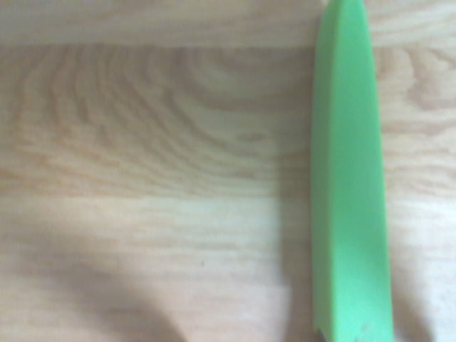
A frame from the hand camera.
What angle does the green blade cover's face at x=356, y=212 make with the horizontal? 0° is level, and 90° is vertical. 4°
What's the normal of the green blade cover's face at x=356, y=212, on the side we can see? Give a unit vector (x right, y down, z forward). x=-0.05, y=-0.01, z=-1.00
